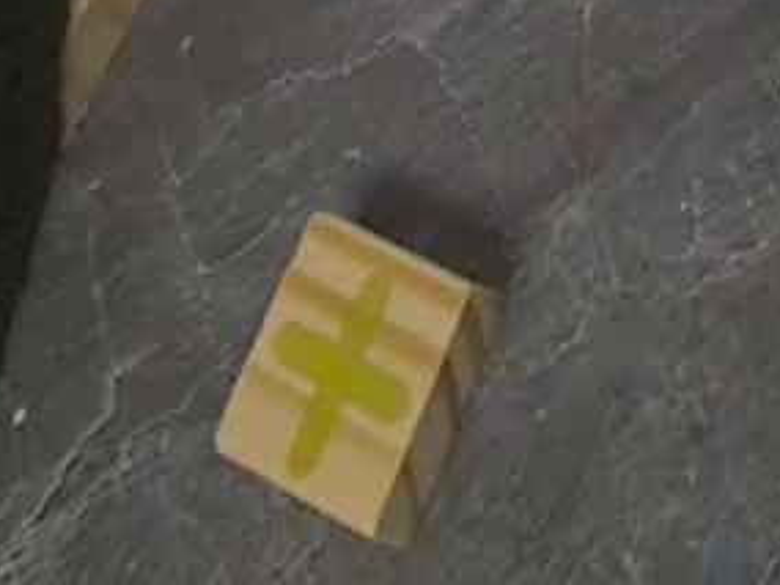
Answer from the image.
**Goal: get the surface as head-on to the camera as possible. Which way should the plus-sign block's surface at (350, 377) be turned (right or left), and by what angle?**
turn it right by 24°

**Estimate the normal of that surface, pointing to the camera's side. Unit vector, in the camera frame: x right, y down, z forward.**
[-0.40, -0.17, -0.90]

